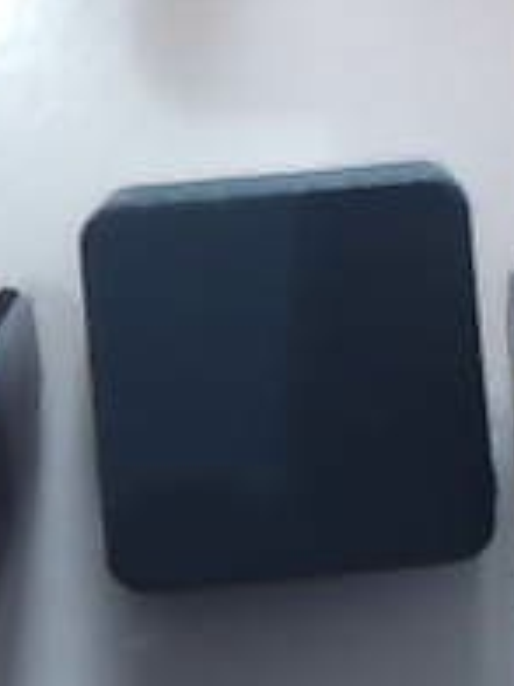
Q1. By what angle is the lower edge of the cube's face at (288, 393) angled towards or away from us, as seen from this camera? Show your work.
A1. Normal (right, down, forward): (-0.05, 0.18, -0.98)
Result: Away from us by 12 degrees

